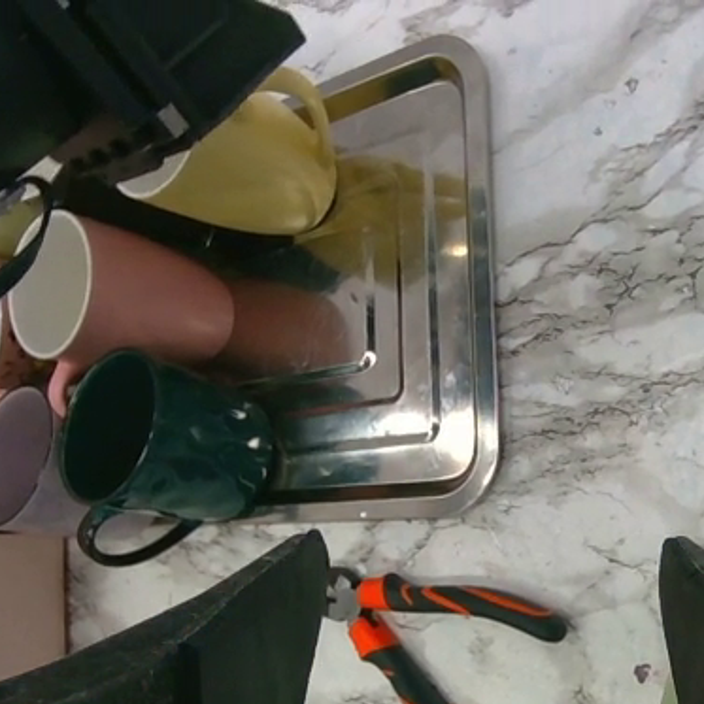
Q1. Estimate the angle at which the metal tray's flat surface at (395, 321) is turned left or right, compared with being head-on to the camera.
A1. Left by 40 degrees.

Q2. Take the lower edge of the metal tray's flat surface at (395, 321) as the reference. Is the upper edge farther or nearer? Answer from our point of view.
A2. Farther.

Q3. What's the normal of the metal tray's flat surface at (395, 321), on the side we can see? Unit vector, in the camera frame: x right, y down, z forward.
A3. [-0.67, -0.15, -0.73]

